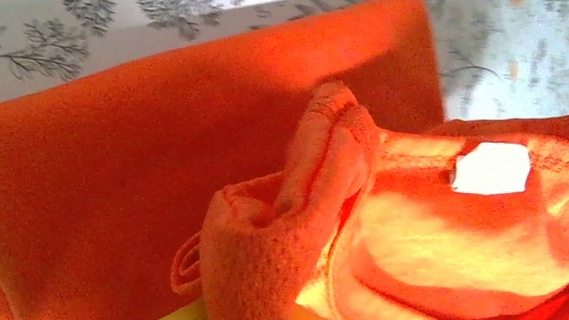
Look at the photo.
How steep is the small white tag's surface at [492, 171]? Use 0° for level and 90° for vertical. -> 31°
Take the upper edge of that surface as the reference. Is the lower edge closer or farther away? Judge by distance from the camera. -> farther away
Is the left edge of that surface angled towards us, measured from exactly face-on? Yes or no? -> yes
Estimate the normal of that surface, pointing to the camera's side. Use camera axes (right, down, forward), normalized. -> x=0.22, y=0.23, z=-0.95
